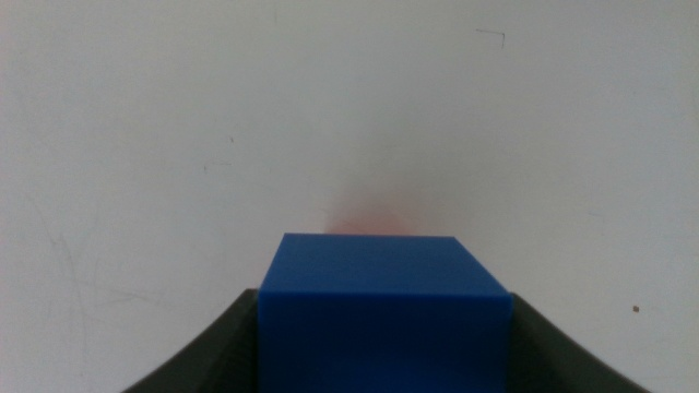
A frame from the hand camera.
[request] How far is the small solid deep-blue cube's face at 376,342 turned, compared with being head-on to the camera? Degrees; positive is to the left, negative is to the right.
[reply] -8
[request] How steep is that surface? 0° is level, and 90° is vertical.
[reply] 5°
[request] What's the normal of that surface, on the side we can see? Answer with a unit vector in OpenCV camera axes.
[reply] [0.08, -0.10, -0.99]
